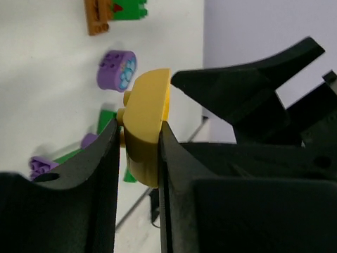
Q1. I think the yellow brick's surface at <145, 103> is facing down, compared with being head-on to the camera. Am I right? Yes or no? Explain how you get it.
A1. Normal (right, down, forward): (-0.01, -0.73, -0.69)
Result: No.

